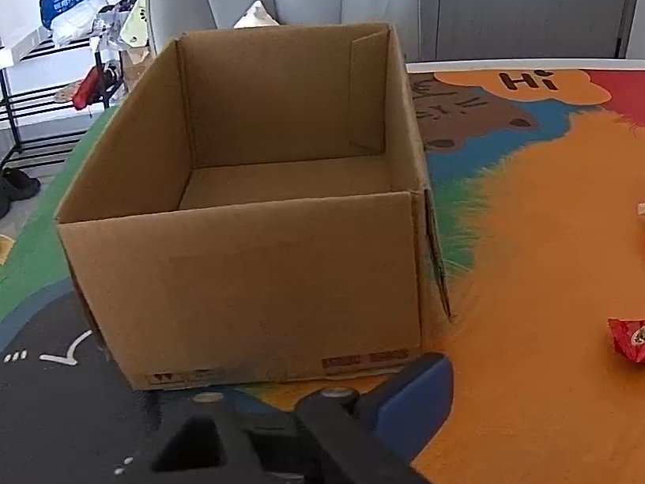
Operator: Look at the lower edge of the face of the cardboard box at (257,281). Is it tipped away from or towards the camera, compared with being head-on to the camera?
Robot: Away.
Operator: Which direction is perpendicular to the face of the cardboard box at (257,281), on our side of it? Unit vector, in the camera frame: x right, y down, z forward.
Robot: (-0.04, 0.61, -0.79)
